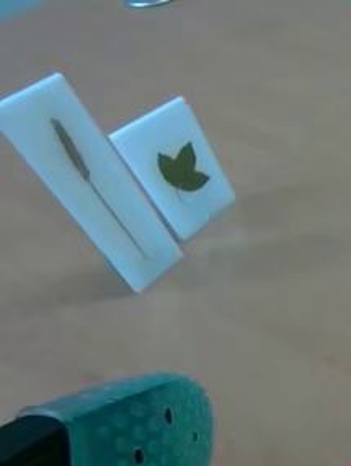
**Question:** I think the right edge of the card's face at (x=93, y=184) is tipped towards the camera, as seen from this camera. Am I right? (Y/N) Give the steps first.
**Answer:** Normal (right, down, forward): x=0.49, y=0.21, z=-0.85
Result: N

